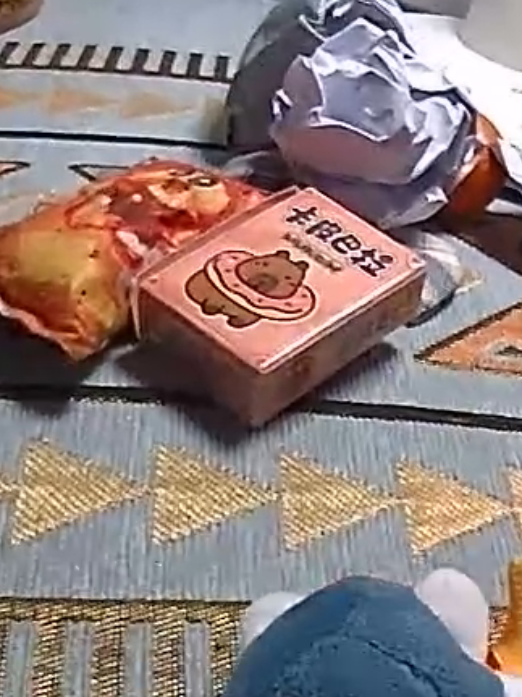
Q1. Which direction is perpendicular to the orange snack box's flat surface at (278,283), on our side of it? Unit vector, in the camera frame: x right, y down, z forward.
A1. [0.06, -0.69, -0.72]

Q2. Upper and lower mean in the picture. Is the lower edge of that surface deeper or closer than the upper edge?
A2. Closer

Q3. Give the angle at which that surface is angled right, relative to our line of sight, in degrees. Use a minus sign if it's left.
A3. 7

